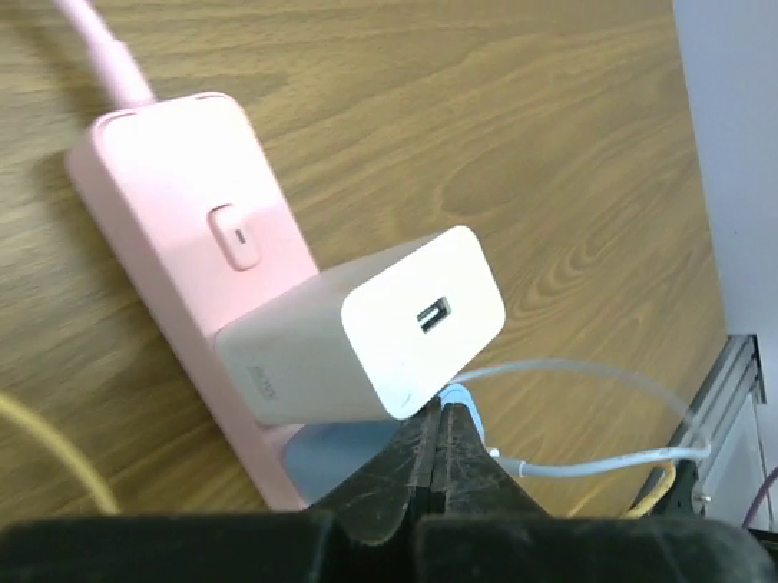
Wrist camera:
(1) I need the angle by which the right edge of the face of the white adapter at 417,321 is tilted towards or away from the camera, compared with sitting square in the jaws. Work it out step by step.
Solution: Normal (right, down, forward): x=0.65, y=-0.11, z=-0.76
Line between the fingertips: x=0.99, y=-0.01, z=-0.13
Result: away from the camera by 48°
